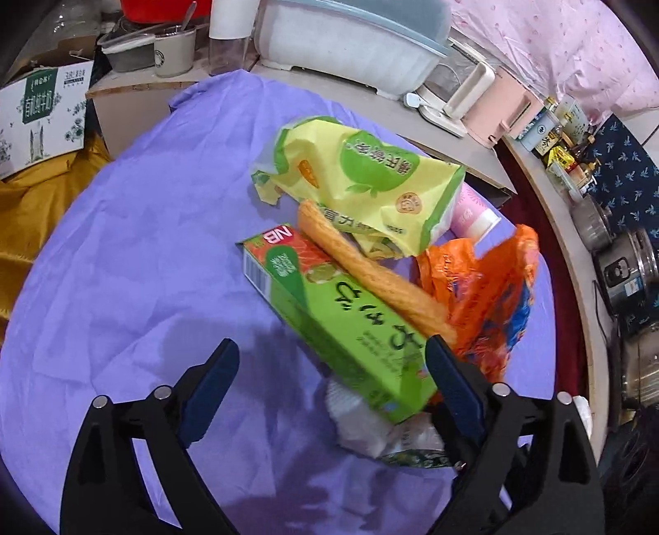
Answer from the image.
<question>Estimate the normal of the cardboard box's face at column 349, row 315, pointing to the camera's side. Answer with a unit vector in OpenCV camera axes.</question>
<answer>x=0.08, y=-0.61, z=-0.79</answer>
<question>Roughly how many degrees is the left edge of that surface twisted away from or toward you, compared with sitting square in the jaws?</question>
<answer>Toward by 4 degrees.</answer>
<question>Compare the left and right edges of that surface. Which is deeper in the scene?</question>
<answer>Right.</answer>
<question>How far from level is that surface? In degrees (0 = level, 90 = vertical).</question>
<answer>19 degrees.</answer>
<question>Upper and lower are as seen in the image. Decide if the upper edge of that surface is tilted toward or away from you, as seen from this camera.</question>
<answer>Away.</answer>
